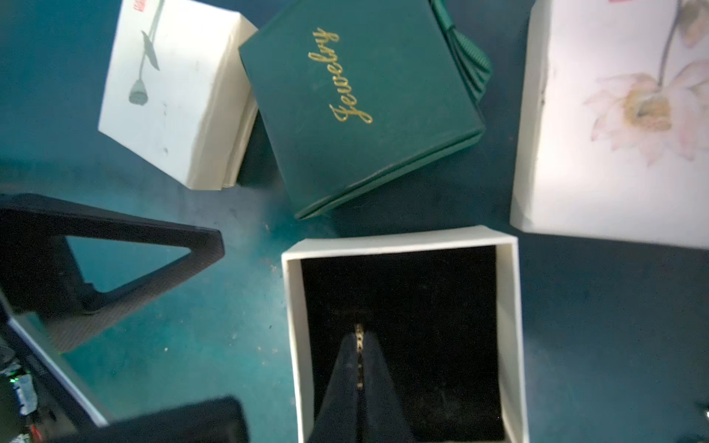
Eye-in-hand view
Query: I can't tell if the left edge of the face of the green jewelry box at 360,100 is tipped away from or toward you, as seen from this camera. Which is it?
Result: Away from me
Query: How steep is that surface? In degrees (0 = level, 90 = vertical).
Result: 0°
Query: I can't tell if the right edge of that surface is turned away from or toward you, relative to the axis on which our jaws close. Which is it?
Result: Toward me
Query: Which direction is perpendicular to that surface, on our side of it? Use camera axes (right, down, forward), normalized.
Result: x=-0.32, y=0.05, z=-0.94
